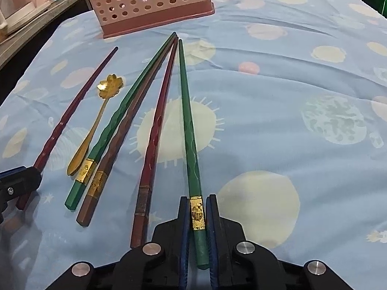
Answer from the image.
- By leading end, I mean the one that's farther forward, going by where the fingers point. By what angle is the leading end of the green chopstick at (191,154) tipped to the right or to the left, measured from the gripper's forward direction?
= 7° to the left
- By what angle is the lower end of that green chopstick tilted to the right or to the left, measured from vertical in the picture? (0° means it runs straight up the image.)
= 6° to the right
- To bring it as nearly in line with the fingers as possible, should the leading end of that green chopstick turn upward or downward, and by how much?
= turn it 36° downward
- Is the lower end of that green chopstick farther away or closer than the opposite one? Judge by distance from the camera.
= closer
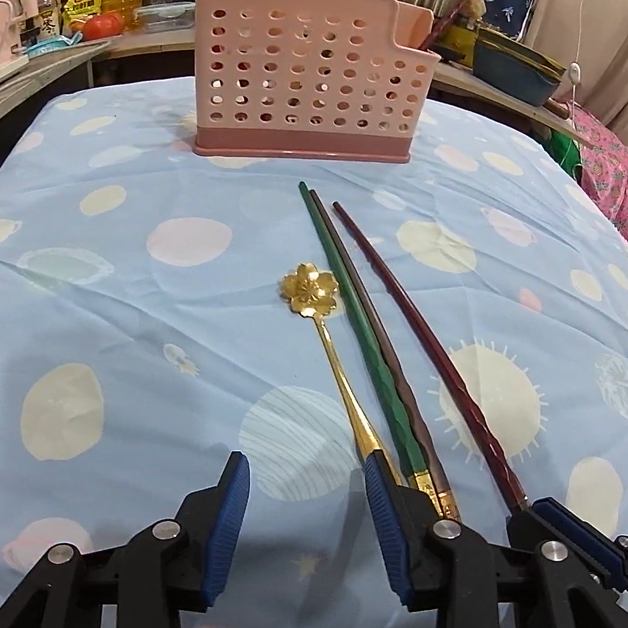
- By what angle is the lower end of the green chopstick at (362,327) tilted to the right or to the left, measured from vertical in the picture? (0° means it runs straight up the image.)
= 21° to the right
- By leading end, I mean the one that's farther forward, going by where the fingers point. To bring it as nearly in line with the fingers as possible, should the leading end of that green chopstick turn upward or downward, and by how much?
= turn it 44° downward
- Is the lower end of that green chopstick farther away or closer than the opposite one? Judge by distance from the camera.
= closer
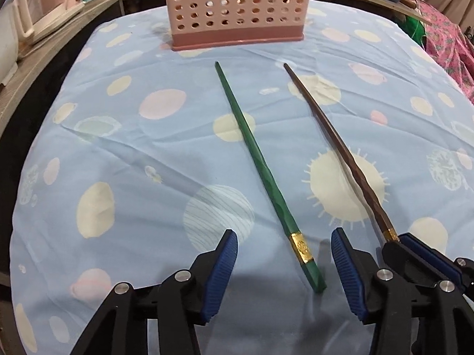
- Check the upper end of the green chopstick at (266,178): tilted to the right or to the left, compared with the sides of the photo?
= to the left
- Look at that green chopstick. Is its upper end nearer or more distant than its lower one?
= more distant
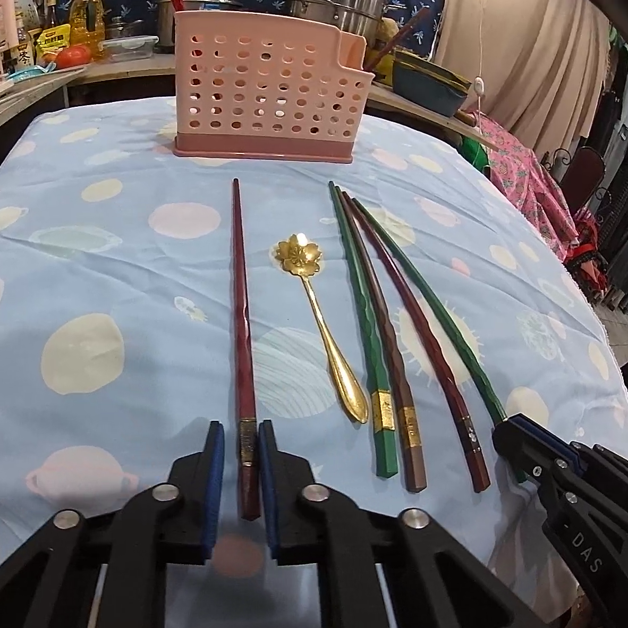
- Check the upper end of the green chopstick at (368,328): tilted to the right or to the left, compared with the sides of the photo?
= to the left
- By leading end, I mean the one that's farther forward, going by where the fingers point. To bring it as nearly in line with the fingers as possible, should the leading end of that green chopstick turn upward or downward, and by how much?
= turn it 40° downward
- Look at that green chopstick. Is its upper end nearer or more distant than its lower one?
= more distant
